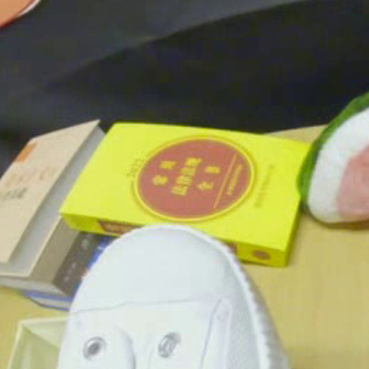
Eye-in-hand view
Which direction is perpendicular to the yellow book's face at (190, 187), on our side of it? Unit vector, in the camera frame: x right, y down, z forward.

x=-0.17, y=-0.65, z=-0.74

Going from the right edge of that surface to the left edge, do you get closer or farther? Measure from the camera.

farther

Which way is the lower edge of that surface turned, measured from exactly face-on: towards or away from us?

towards us

